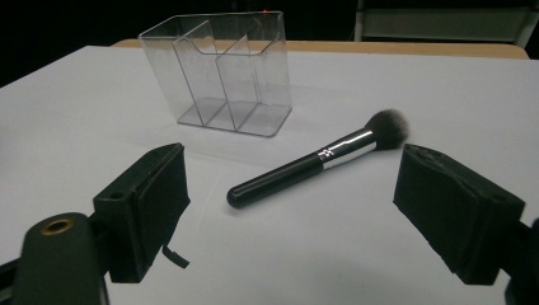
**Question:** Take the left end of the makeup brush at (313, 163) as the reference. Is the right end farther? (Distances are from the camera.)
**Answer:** Yep

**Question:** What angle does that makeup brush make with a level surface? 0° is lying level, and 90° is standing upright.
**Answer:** 2 degrees

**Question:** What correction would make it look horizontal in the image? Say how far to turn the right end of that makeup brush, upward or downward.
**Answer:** Turn it downward by 24 degrees

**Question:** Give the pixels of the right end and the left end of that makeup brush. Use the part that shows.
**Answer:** (406, 122) and (228, 201)

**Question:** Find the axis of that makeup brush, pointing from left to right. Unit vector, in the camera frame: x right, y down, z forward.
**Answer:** (0.91, -0.38, 0.19)

